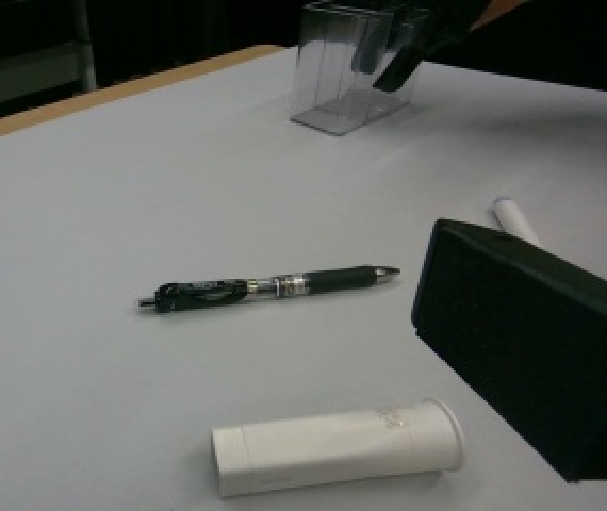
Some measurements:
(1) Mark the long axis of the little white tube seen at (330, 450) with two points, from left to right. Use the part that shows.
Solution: (215, 463) and (461, 434)
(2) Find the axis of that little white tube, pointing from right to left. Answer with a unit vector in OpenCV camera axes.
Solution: [-0.95, 0.12, -0.28]
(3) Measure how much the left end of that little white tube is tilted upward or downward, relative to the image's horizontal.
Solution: 7° down
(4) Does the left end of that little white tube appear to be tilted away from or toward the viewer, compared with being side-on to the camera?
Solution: toward
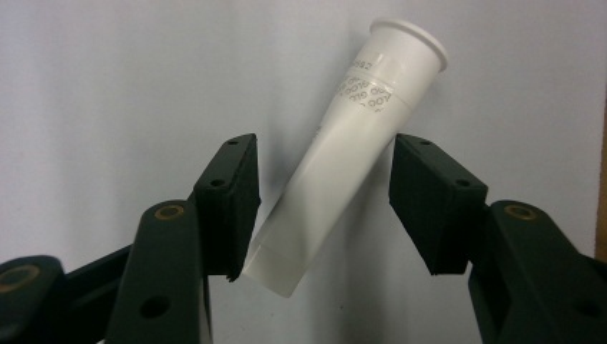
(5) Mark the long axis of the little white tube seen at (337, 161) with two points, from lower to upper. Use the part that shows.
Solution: (262, 285) and (418, 27)
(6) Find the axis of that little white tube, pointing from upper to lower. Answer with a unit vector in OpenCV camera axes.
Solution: [-0.50, 0.85, 0.15]
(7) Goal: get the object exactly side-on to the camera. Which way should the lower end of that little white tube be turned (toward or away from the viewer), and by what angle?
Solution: turn it 5° toward the viewer
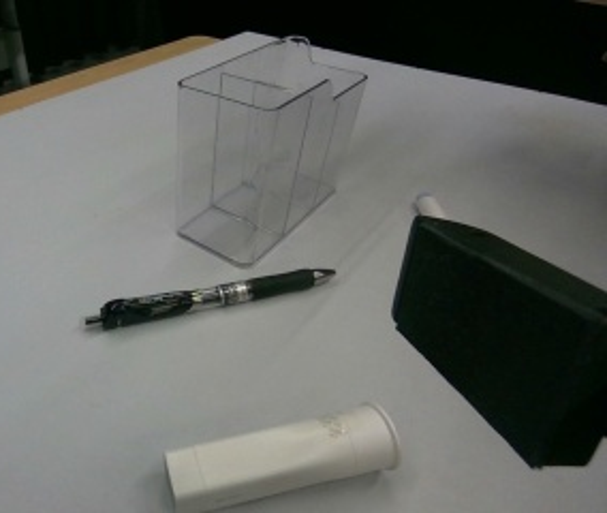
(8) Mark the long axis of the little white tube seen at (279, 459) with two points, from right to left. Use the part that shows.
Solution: (396, 434) and (170, 483)
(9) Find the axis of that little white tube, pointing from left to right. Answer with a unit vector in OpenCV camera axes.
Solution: [0.91, -0.16, 0.39]
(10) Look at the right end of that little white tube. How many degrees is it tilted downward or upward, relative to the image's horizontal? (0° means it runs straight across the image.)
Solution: 12° up
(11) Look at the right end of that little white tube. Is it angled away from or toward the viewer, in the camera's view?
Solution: away
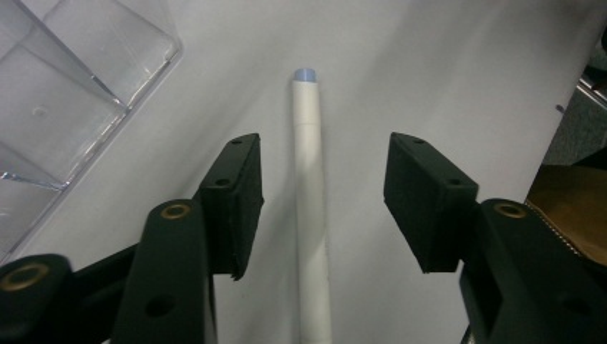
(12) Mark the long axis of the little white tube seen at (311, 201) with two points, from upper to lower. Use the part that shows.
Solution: (304, 69) and (317, 343)
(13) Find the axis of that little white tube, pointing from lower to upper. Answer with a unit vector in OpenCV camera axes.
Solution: [-0.04, -0.99, 0.13]
